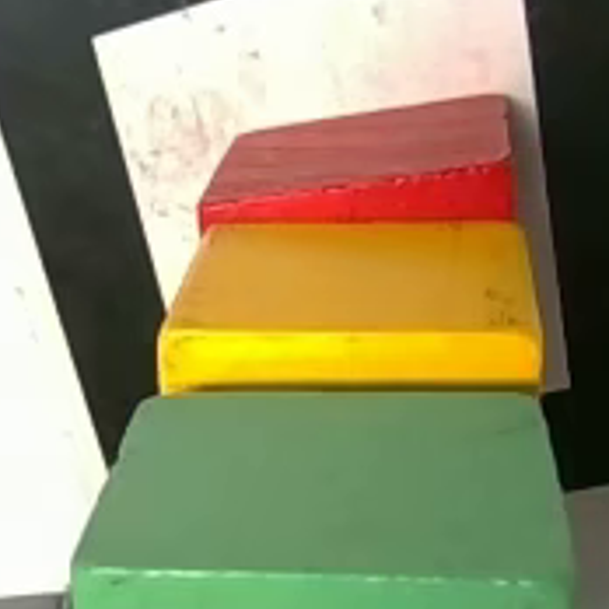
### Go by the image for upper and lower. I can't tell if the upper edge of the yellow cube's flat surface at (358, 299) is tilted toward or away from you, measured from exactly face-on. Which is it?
Away.

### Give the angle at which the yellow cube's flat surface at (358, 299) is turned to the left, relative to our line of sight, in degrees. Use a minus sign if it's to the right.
1

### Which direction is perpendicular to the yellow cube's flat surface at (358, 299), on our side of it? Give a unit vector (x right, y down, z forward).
x=-0.02, y=-0.95, z=-0.32

